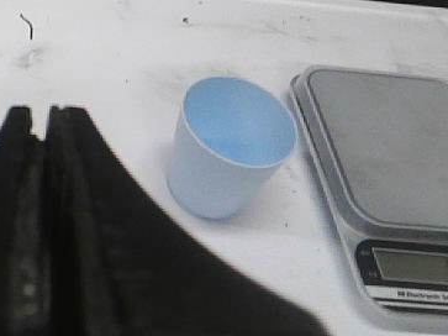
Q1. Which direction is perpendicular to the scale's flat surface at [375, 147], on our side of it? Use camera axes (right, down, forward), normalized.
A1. [0.29, -0.55, -0.78]

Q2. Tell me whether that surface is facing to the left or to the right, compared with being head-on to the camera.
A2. right

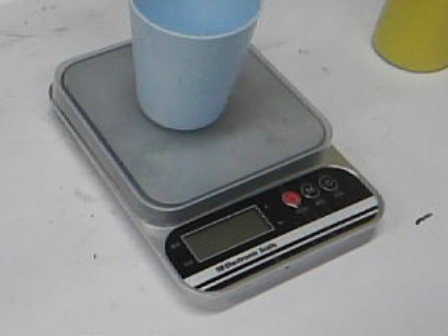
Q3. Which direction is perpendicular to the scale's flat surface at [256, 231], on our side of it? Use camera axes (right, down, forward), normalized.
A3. [0.21, -0.60, -0.77]

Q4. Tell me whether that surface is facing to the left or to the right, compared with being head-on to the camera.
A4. right

